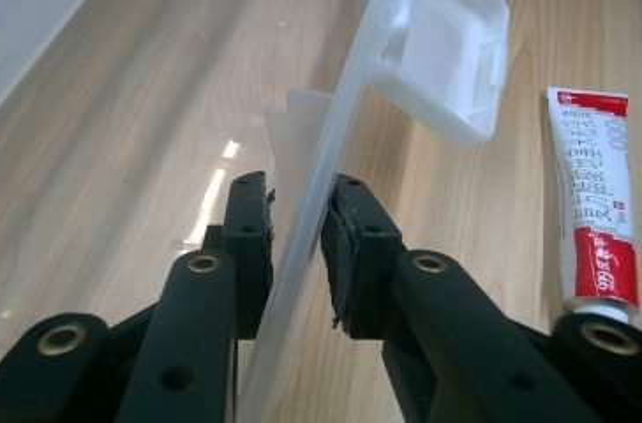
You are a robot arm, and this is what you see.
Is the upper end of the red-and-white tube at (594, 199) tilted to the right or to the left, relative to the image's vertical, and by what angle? Left by 4°
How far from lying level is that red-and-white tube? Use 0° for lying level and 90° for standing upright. 6°
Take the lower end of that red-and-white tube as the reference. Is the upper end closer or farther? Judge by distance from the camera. Farther
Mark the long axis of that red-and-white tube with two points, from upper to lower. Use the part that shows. (585, 80) and (603, 319)
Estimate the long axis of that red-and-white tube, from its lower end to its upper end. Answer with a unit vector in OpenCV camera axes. (0.28, -0.81, 0.51)
